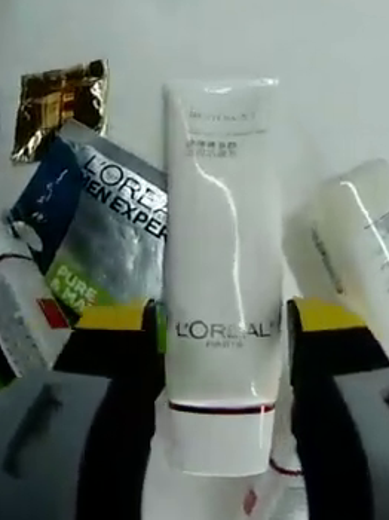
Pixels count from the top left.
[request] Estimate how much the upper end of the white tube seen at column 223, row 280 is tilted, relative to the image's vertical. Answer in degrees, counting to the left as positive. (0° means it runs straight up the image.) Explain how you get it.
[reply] Ends: upper column 225, row 77; lower column 222, row 477
Result: 0
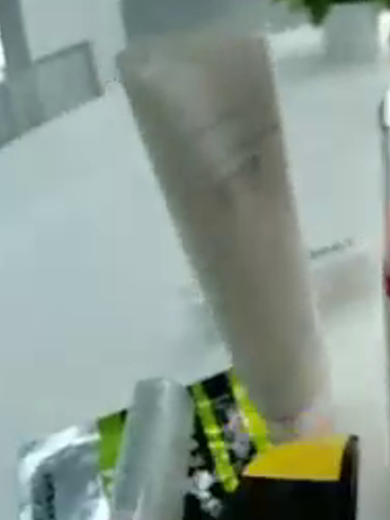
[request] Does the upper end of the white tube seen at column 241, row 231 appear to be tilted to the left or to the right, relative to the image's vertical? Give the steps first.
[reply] Ends: upper column 199, row 28; lower column 303, row 431
Result: To the left
